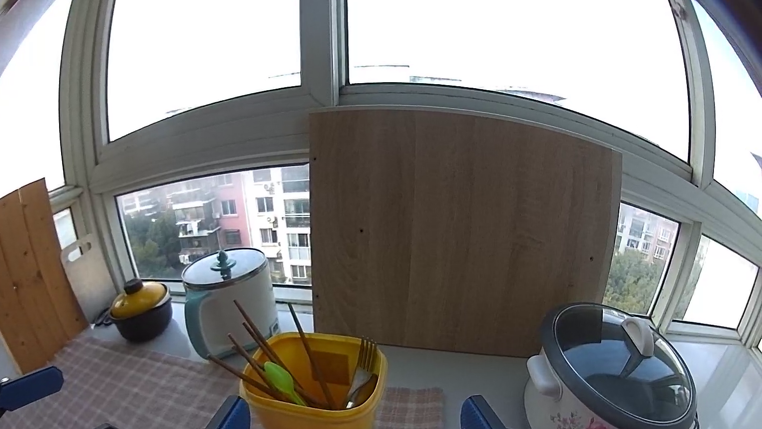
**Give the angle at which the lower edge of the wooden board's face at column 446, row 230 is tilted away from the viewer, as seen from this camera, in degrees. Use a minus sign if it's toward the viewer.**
8

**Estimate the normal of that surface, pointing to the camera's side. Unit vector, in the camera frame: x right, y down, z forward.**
(-0.13, 0.09, -0.99)

